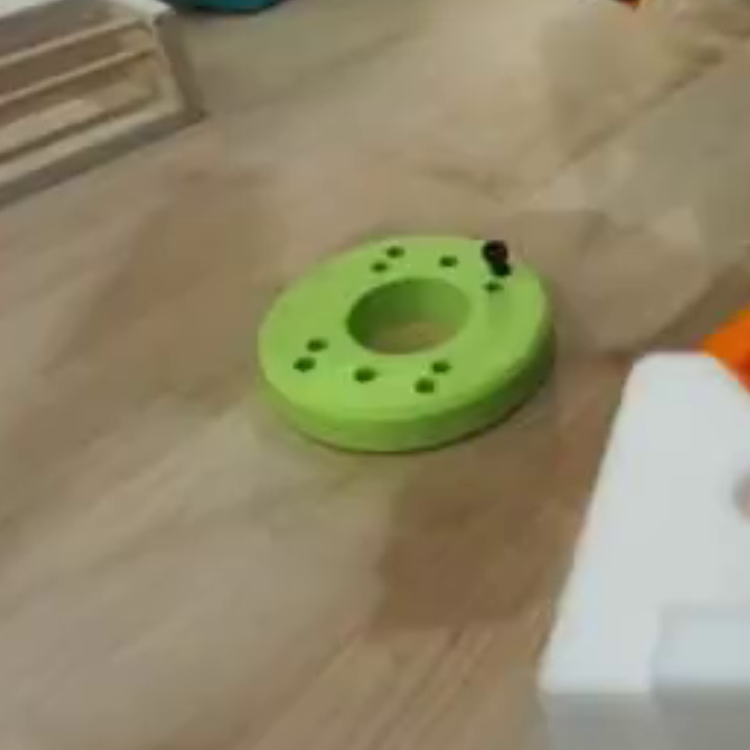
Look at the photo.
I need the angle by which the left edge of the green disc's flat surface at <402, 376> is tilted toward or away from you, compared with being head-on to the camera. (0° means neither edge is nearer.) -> away by 13°
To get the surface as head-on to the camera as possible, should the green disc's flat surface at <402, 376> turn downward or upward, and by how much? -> turn it down by 44°
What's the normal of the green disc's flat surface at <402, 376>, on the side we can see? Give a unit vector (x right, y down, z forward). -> (-0.18, -0.69, -0.70)
